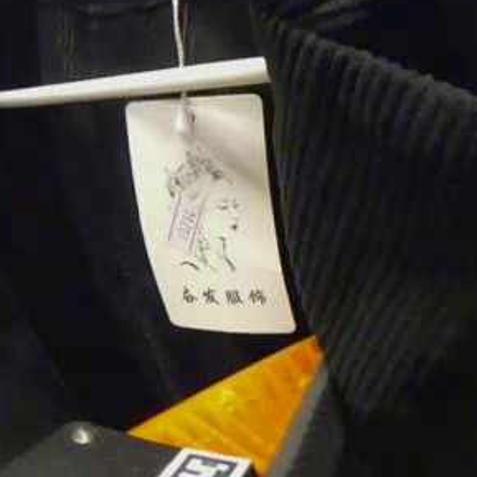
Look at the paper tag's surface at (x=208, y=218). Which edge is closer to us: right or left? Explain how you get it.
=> Normal (right, down, forward): x=-0.35, y=0.38, z=-0.85
Result: right
